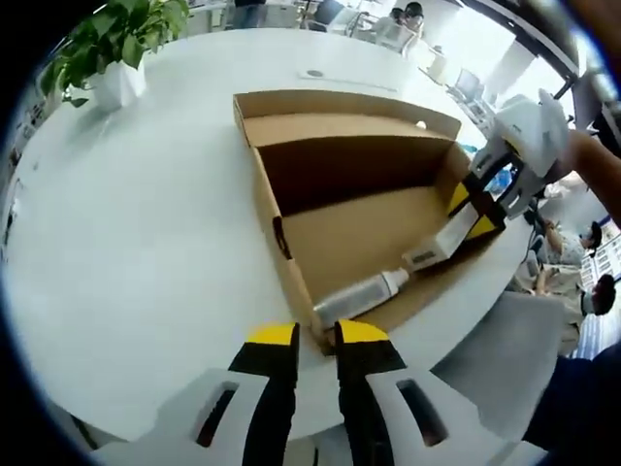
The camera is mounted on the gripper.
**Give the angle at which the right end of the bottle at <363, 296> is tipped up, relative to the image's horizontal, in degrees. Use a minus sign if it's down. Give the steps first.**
Ends: right <408, 273>; left <317, 316>
Result: 25

